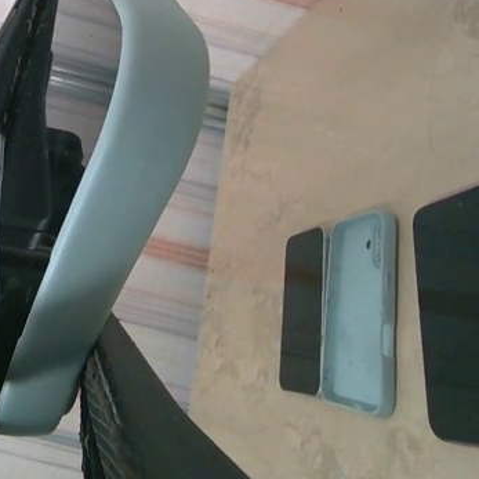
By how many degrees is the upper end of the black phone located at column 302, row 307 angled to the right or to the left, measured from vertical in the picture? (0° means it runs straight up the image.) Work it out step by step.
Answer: Ends: upper column 304, row 226; lower column 299, row 392
Result: 2 degrees right
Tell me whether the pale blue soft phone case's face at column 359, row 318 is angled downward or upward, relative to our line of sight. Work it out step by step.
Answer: Normal (right, down, forward): x=-0.90, y=-0.21, z=-0.38
Result: Up
